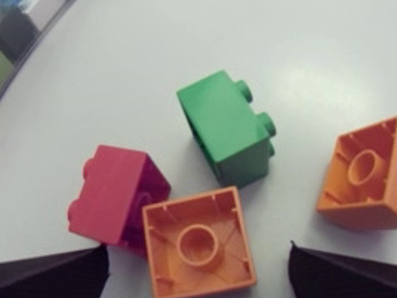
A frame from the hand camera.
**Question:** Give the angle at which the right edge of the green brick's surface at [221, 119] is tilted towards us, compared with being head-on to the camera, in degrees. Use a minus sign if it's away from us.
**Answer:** 7

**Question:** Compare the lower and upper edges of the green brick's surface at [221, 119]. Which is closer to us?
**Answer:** The lower edge.

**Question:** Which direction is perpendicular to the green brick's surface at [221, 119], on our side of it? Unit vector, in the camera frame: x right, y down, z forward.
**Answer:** (-0.16, -0.44, -0.88)

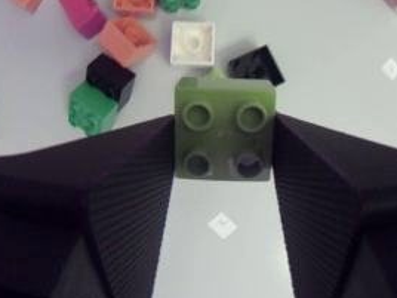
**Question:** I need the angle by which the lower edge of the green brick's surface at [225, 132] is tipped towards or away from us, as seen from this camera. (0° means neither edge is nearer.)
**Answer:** Away from us by 17°.

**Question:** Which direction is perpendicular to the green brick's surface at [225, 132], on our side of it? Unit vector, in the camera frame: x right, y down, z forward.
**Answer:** (-0.13, 0.34, -0.93)

